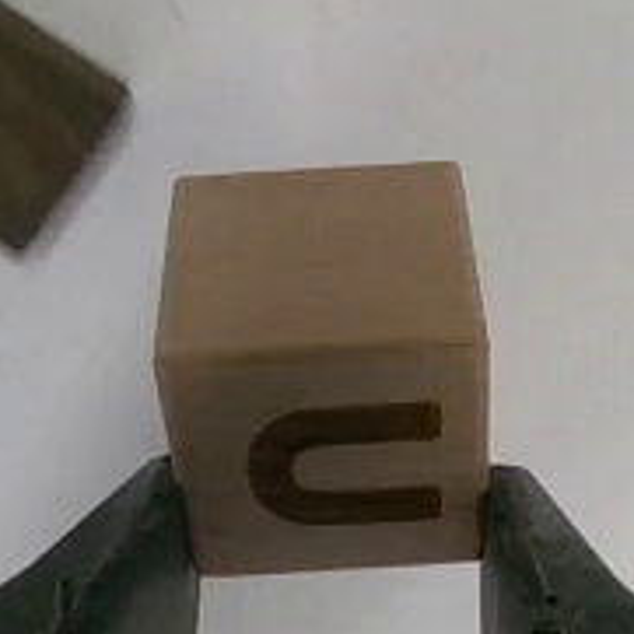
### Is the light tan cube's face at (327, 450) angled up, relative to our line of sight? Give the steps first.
Normal (right, down, forward): x=0.00, y=0.54, z=-0.84
Result: No.

